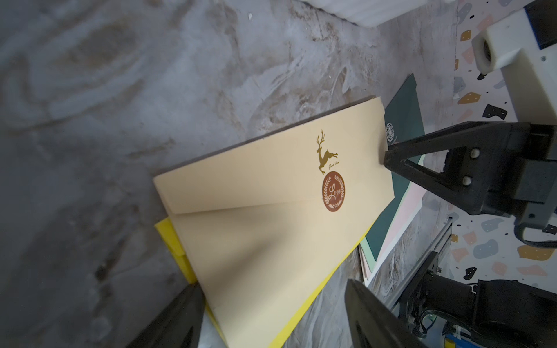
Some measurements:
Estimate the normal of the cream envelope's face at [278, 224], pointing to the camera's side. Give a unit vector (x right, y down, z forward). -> x=0.63, y=0.03, z=-0.78
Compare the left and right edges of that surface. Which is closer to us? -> left
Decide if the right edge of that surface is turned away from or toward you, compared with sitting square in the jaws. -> away
